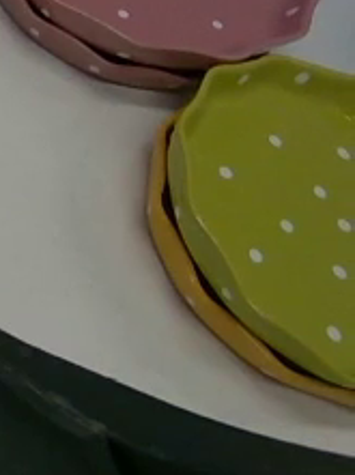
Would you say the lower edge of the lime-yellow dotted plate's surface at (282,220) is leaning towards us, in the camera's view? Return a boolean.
True
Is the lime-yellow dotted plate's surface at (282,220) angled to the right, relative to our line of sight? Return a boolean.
True
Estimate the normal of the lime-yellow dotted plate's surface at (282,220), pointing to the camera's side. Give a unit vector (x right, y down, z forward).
x=0.62, y=-0.42, z=-0.67
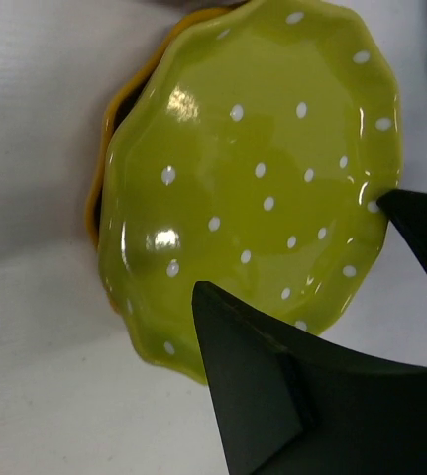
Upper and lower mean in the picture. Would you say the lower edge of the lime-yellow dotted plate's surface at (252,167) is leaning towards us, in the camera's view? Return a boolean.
False
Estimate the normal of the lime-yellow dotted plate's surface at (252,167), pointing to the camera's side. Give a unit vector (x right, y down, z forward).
x=0.62, y=0.27, z=-0.74
